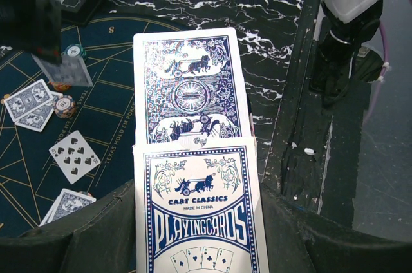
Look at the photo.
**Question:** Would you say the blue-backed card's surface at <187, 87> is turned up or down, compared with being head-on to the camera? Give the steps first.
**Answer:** Normal (right, down, forward): x=0.00, y=-0.33, z=-0.94
Result: up

